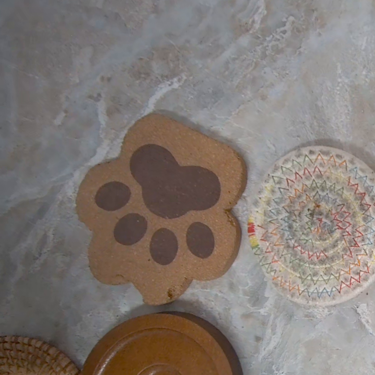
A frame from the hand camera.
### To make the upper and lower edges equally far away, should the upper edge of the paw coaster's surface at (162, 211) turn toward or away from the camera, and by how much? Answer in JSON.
{"turn": "toward", "degrees": 9}

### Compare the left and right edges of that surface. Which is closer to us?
the right edge

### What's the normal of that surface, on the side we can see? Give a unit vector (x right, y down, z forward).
[-0.59, -0.19, -0.79]

